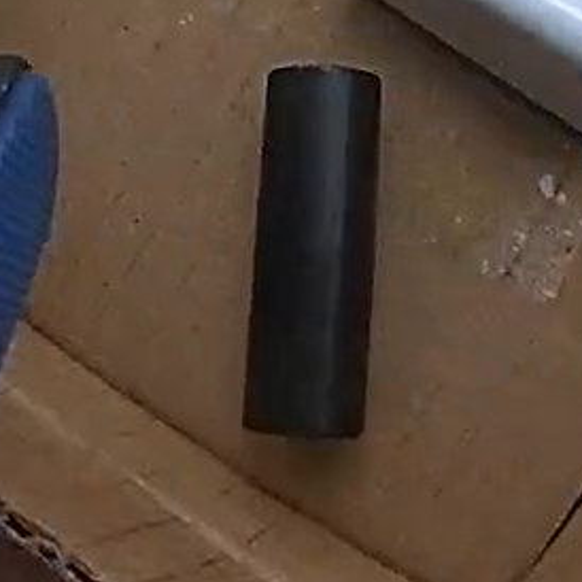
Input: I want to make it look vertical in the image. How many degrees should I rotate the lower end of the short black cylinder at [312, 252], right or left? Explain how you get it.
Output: Ends: lower [306, 439]; upper [318, 63]
Result: turn it 2 deg right
